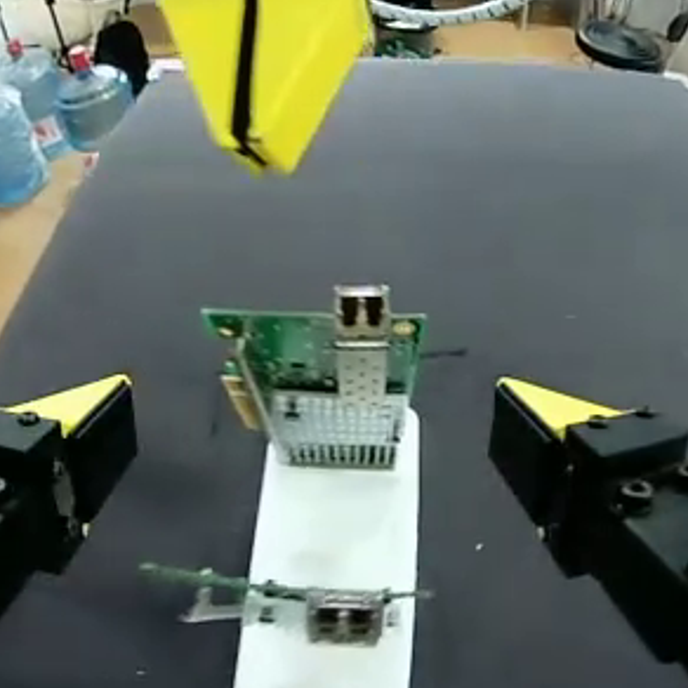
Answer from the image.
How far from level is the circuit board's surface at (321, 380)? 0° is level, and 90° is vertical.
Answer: 85°
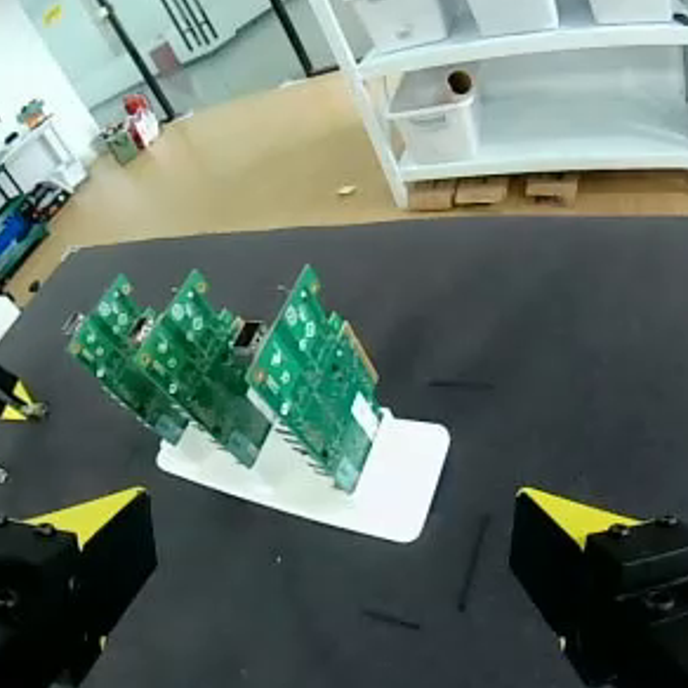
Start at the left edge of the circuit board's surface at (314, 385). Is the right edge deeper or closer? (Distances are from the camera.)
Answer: deeper
